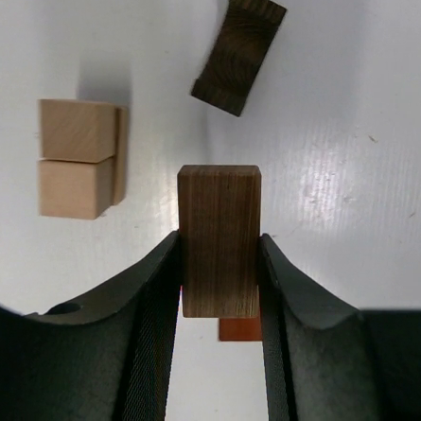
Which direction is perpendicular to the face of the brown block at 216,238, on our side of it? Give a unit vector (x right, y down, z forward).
x=-0.08, y=0.24, z=-0.97
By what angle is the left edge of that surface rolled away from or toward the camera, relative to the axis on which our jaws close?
away by 1°
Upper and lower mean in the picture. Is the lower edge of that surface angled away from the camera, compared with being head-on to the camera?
yes
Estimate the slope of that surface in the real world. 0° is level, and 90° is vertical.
3°
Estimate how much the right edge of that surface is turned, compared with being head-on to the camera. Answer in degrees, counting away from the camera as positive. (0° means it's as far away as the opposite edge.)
-4
